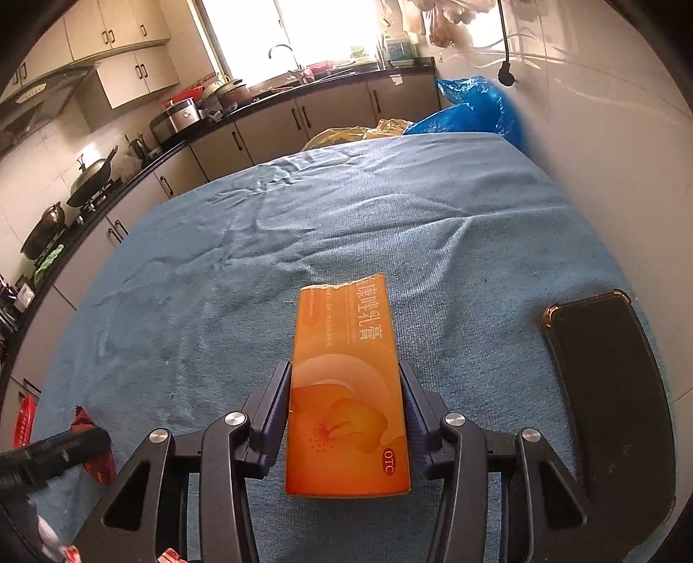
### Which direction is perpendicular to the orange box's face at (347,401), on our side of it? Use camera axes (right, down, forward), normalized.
[-0.15, -0.70, -0.70]

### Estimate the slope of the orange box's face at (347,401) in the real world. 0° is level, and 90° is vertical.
5°.

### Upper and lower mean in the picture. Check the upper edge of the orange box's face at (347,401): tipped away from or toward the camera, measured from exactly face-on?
Away.

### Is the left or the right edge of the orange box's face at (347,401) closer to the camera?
Right.

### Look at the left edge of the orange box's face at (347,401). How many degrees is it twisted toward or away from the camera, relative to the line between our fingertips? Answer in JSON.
{"direction": "away", "degrees": 9}

